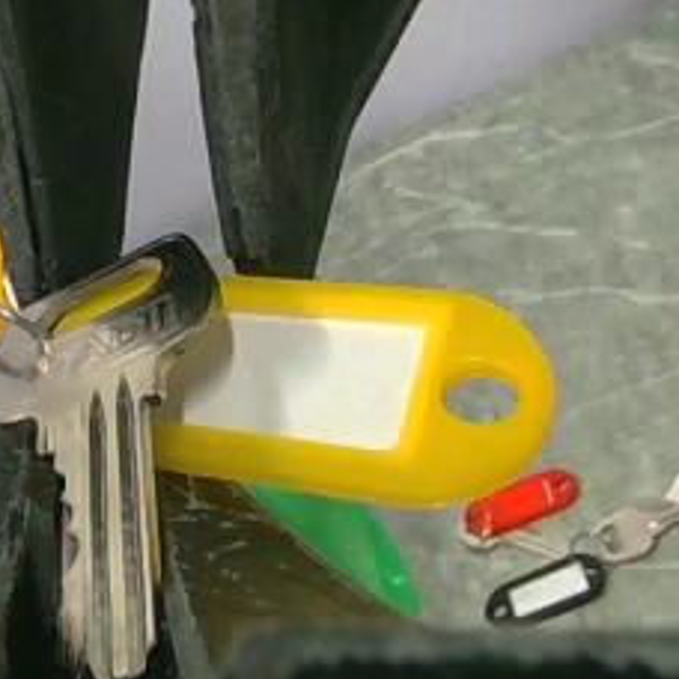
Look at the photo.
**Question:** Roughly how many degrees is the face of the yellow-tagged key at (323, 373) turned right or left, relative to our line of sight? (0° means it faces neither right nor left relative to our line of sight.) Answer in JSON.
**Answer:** {"direction": "left", "degrees": 19}

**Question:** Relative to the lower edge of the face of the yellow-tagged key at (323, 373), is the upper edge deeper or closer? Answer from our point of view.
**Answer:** Deeper

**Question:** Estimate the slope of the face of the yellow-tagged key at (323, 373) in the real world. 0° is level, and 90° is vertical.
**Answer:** 21 deg

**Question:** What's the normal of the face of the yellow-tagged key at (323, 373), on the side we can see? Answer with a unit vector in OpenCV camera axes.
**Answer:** x=-0.26, y=-0.54, z=-0.80

